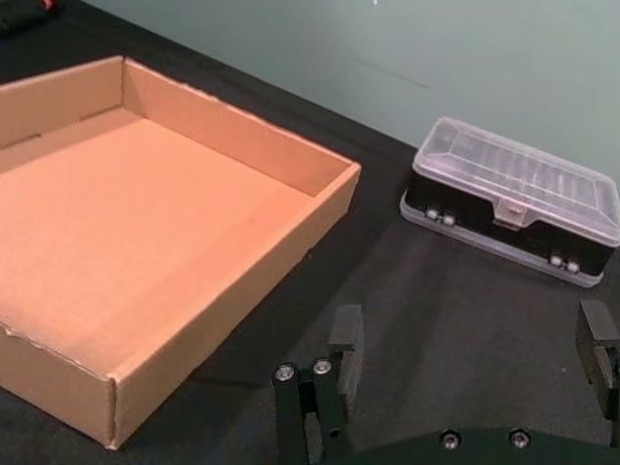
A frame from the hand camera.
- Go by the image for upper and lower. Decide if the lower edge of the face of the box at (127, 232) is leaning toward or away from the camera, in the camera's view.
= Toward
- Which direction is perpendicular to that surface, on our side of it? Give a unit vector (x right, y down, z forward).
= [0.19, -0.76, -0.62]
